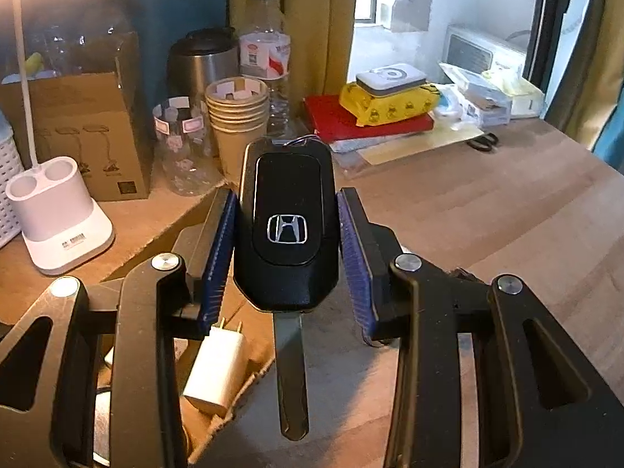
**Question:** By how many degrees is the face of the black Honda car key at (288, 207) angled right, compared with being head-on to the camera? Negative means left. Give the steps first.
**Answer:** Normal (right, down, forward): (0.16, -0.34, -0.93)
Result: 7

